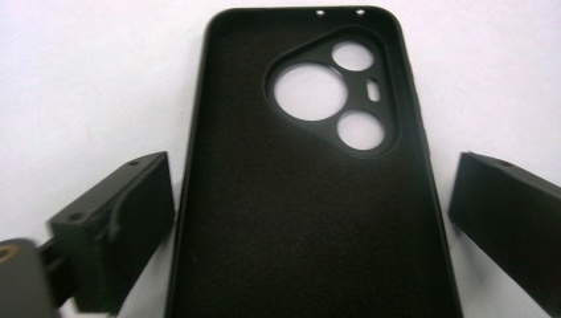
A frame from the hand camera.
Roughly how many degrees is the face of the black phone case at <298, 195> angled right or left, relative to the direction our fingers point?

left by 1 deg

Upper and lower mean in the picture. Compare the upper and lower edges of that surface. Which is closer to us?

lower

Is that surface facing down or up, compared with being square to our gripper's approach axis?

up

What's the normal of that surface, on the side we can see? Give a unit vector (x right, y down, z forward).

(-0.01, -0.39, -0.92)

